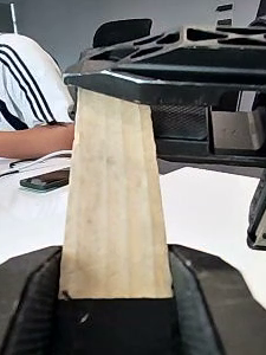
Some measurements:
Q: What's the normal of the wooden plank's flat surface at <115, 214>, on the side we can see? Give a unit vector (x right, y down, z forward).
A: x=0.08, y=-0.72, z=-0.69
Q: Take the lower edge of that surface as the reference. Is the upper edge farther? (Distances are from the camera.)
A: Yes
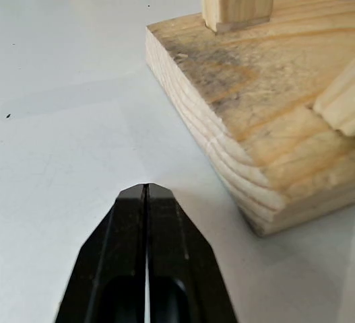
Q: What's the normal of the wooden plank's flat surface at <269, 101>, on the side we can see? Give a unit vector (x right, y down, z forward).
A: x=0.03, y=-0.60, z=-0.80
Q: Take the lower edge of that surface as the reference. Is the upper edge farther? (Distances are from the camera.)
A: Yes
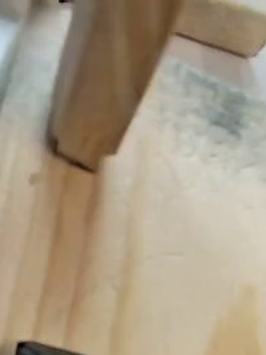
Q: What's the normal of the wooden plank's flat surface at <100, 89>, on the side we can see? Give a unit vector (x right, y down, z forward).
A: x=0.06, y=0.58, z=-0.81
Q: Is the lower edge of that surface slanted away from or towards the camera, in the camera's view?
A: Away from the camera
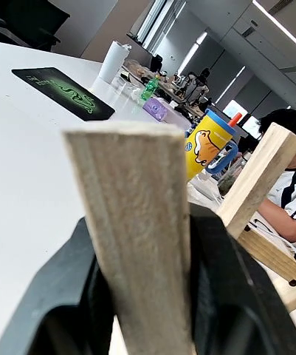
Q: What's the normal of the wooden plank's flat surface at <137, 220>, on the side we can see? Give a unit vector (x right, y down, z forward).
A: x=-0.02, y=0.27, z=-0.96
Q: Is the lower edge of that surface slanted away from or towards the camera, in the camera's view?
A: Away from the camera
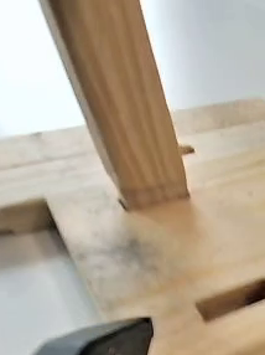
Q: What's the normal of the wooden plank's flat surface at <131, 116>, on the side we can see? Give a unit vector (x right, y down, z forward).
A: x=0.28, y=0.36, z=-0.89
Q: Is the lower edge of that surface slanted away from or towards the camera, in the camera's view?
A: Away from the camera
